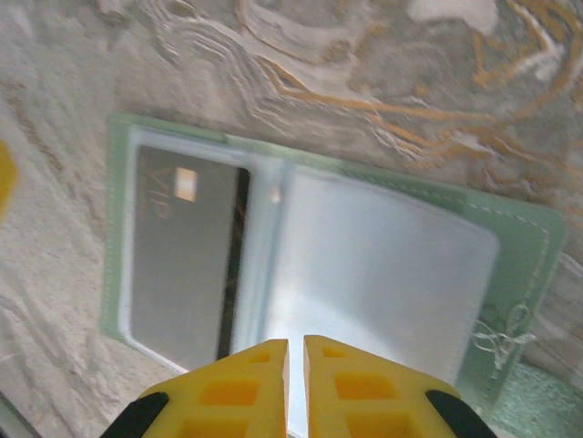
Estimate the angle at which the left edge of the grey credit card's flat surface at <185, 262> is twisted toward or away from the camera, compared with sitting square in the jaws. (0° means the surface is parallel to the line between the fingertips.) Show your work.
Normal (right, down, forward): [-0.47, 0.15, -0.87]
Line between the fingertips: [1.00, -0.02, -0.01]
Result: away by 28 deg
